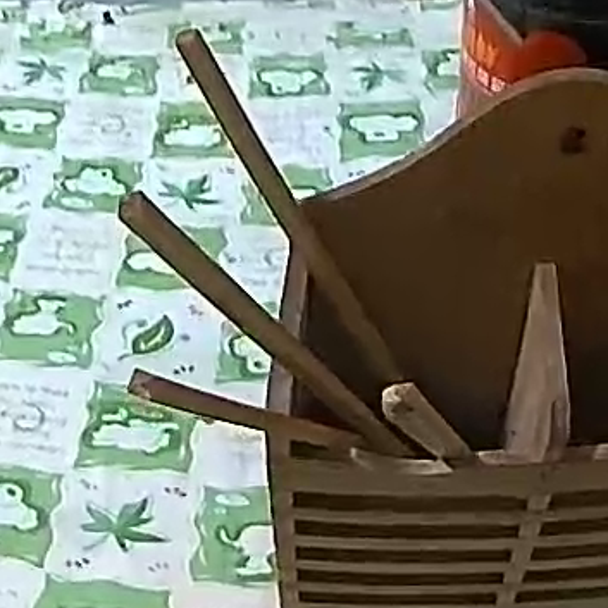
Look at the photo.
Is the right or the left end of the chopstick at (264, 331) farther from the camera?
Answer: The right end
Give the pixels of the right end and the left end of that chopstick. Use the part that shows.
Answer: (409, 455) and (126, 198)
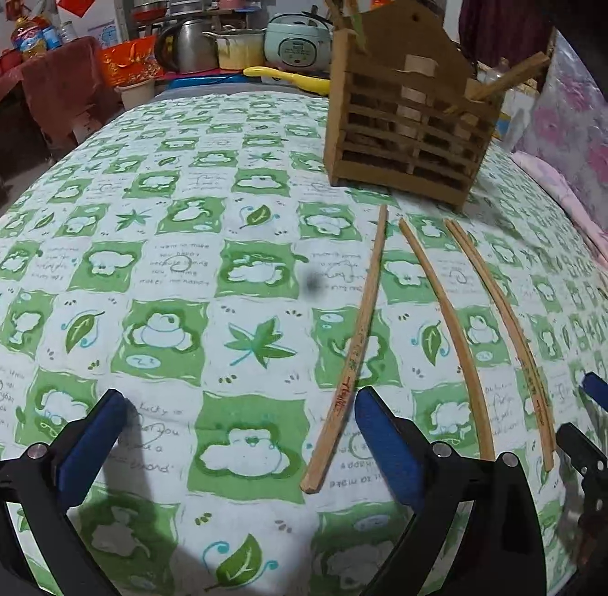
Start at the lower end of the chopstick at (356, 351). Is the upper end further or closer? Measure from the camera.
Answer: Further
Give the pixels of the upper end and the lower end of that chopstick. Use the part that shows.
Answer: (383, 204) and (306, 492)
